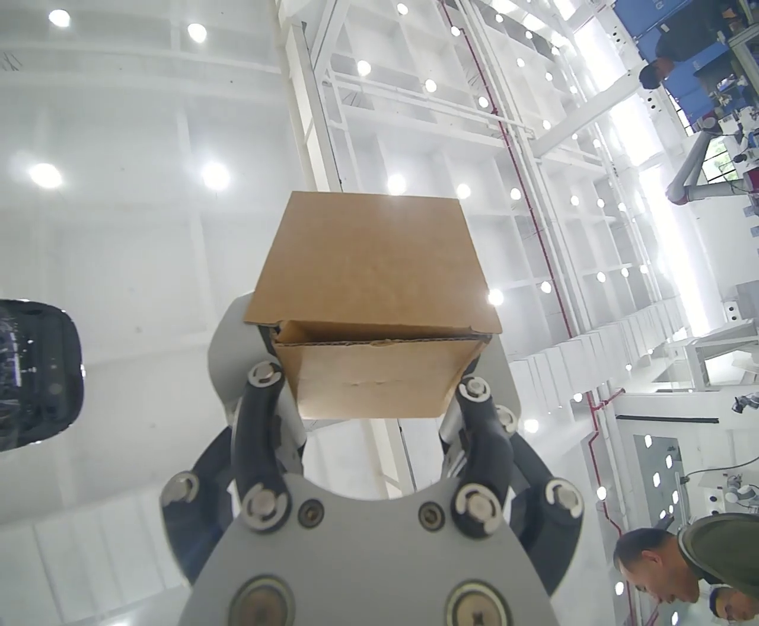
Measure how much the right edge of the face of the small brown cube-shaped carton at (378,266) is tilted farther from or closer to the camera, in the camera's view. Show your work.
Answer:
Normal (right, down, forward): [0.06, -0.59, -0.81]
Result: 5 degrees farther from the camera
